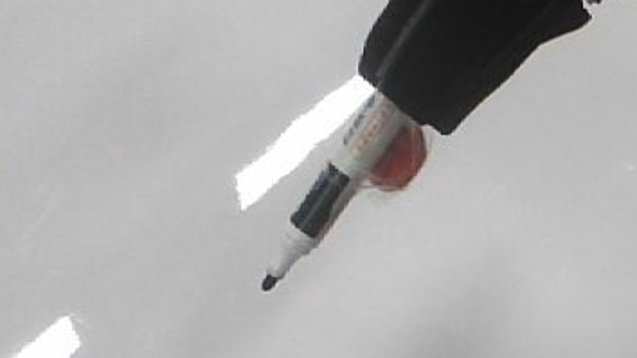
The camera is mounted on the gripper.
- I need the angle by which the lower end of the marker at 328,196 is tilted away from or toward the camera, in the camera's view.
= Away by 20 deg
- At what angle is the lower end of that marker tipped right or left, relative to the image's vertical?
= Left by 34 deg
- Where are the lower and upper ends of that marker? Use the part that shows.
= 265,290 and 392,102
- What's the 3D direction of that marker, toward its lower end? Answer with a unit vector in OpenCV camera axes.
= x=-0.53, y=0.78, z=0.33
